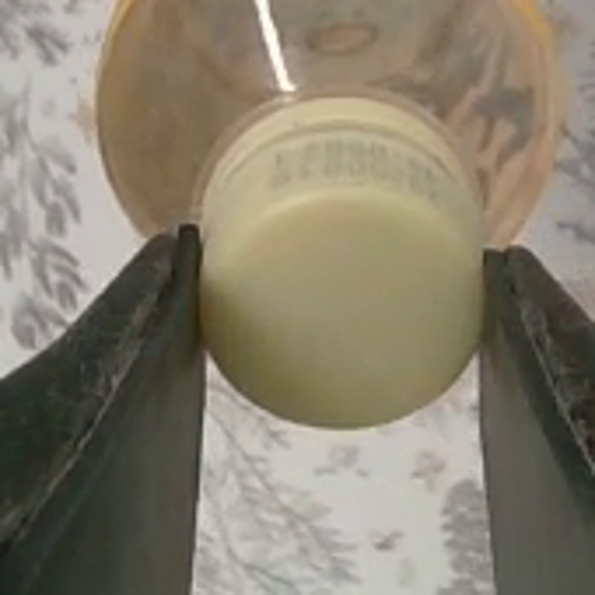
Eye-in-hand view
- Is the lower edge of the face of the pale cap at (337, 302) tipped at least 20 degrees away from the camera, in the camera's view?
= Yes.
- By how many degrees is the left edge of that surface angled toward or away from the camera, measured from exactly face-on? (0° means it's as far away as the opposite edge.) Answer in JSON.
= {"direction": "toward", "degrees": 2}
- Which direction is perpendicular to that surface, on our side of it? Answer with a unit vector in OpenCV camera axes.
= (0.00, 0.47, -0.88)
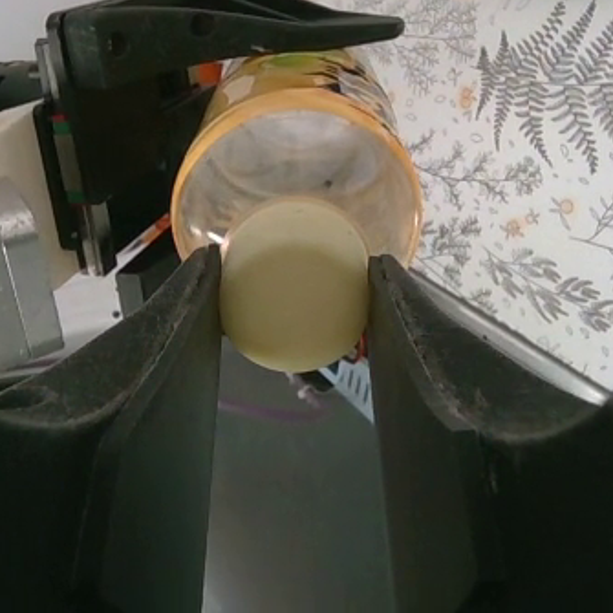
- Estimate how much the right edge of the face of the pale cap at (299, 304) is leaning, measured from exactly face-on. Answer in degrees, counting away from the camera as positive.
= 1
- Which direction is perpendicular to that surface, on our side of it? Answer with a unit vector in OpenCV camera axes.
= (0.03, 0.38, -0.93)
